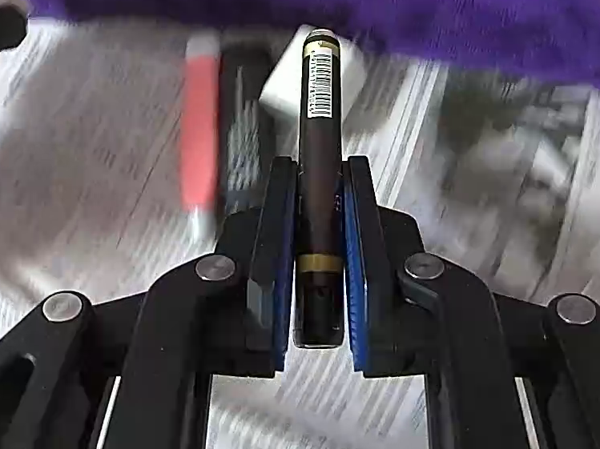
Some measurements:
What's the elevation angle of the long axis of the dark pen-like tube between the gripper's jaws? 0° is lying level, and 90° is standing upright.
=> 6 degrees
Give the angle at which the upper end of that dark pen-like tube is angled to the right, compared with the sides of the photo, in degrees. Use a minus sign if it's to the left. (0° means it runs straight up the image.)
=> 1
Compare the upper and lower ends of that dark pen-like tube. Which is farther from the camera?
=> The upper end
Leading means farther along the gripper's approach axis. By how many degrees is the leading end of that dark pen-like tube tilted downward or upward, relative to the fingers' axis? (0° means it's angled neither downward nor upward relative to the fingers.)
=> Upward by 38 degrees
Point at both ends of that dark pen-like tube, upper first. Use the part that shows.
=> (321, 30) and (317, 348)
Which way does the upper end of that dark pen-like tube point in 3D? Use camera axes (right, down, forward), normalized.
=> [0.03, -0.96, 0.28]
